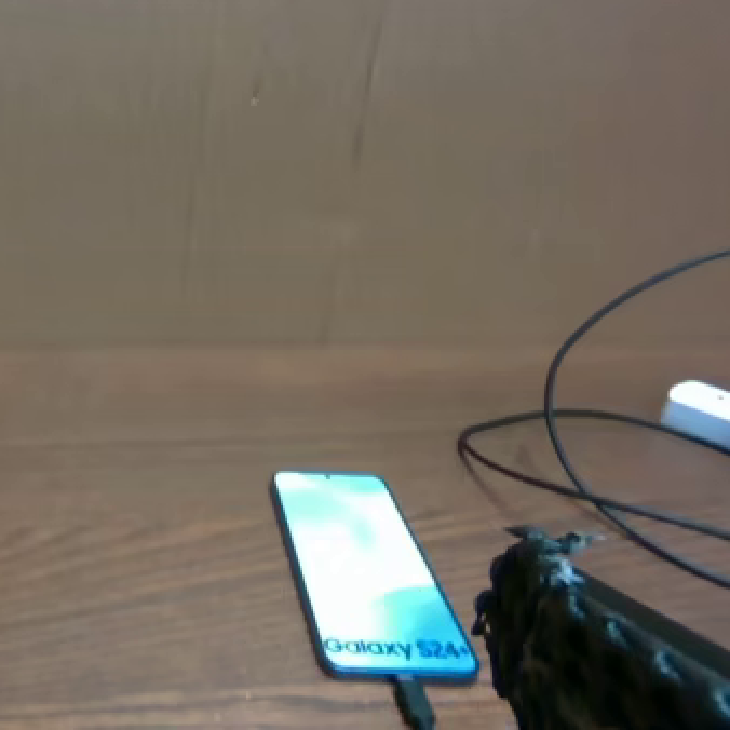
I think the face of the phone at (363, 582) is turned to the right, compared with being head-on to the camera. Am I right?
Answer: yes
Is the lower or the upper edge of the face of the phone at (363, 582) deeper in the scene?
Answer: upper
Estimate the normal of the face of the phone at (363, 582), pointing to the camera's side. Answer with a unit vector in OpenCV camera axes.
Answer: x=0.17, y=-0.89, z=-0.42
